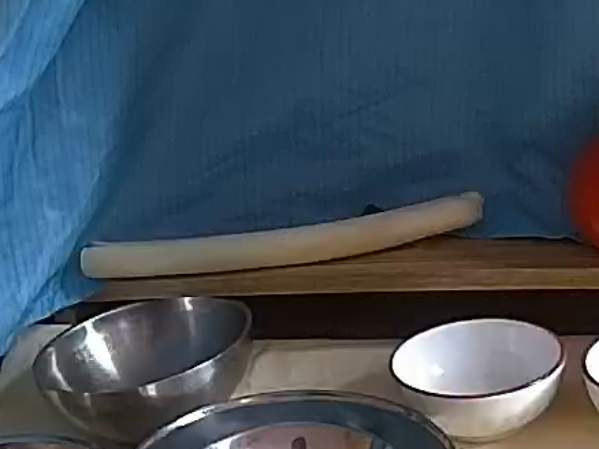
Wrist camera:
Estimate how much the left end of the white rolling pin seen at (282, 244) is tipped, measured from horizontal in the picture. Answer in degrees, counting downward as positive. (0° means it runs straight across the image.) 7
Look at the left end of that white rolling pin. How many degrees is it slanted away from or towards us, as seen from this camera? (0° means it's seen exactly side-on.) Away from us by 14 degrees
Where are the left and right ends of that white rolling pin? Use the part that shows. (81, 274) and (484, 221)
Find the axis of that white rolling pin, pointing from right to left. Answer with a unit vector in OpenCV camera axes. x=-0.97, y=0.12, z=0.22
